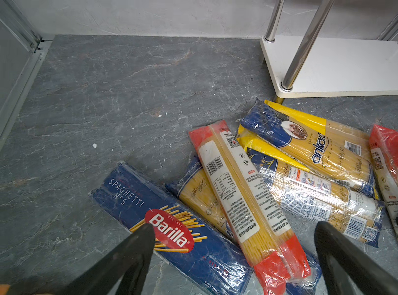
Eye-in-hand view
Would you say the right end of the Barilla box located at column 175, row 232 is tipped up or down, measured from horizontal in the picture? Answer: Down.
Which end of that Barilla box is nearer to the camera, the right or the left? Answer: The right end.
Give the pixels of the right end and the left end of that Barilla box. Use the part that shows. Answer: column 246, row 287 and column 104, row 176
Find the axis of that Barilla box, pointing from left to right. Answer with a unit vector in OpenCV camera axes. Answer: (0.80, 0.50, -0.33)
